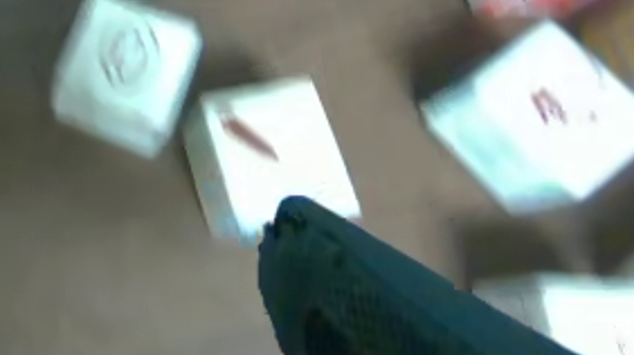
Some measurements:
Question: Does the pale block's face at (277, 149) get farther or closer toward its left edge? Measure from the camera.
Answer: Closer

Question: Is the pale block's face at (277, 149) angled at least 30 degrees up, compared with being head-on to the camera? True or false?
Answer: False

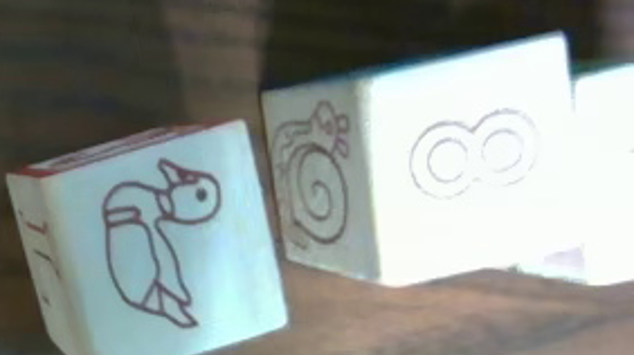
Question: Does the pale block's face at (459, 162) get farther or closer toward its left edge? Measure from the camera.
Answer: Closer

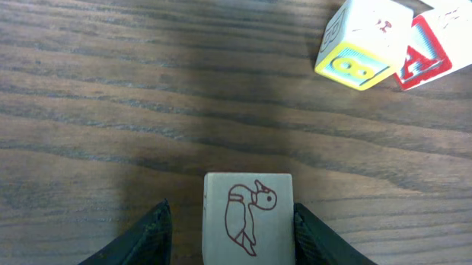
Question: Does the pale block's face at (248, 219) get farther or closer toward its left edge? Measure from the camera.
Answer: Closer

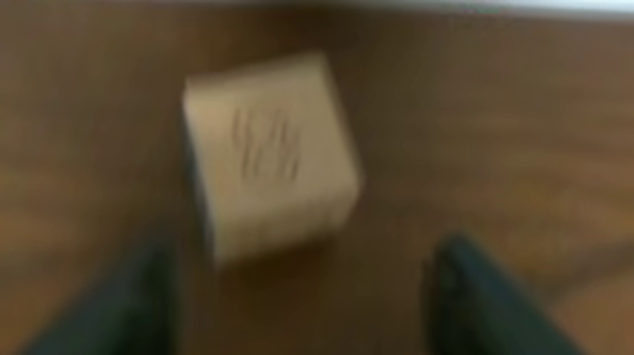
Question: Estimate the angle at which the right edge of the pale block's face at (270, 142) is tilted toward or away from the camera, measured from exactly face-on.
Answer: 5 degrees away from the camera

